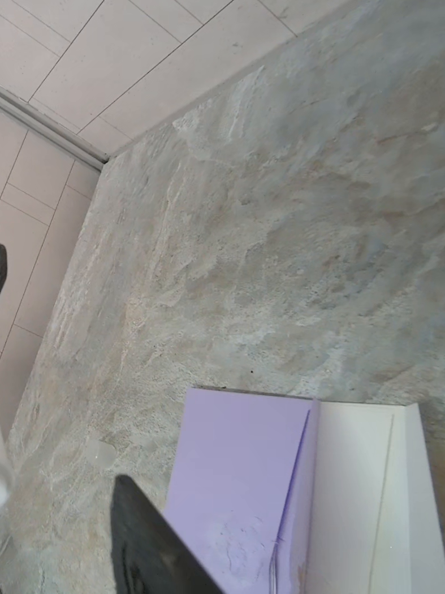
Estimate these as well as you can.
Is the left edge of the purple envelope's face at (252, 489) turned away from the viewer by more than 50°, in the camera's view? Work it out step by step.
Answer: Normal (right, down, forward): x=-0.60, y=-0.38, z=-0.70
Result: no
